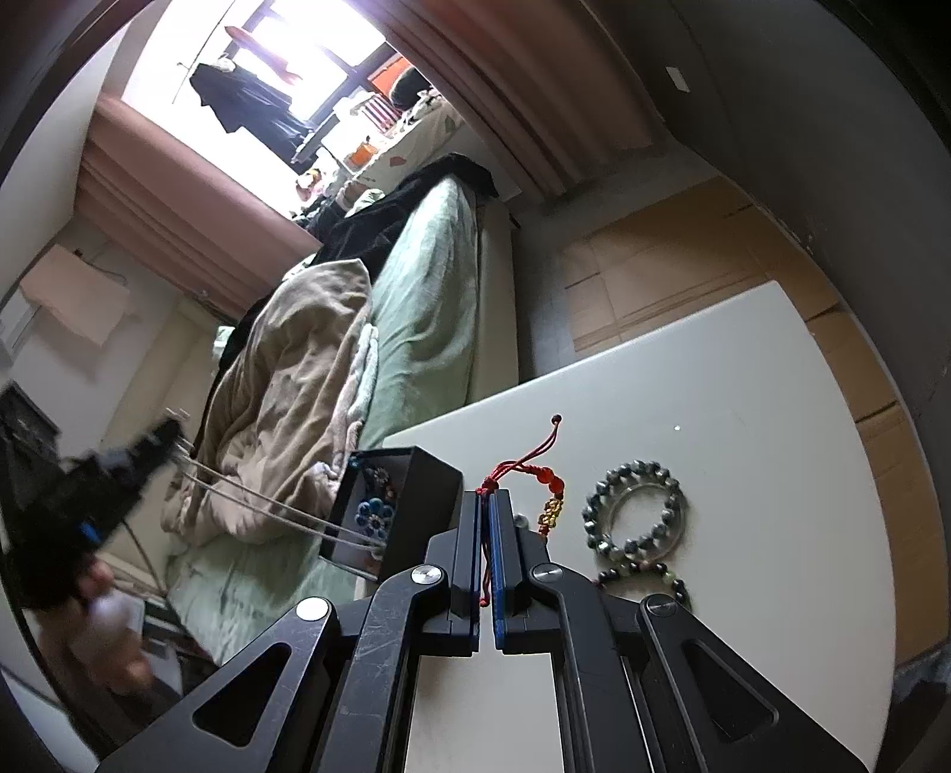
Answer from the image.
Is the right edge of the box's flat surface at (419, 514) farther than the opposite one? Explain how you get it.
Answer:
Normal (right, down, forward): (0.77, -0.18, -0.61)
Result: Yes.
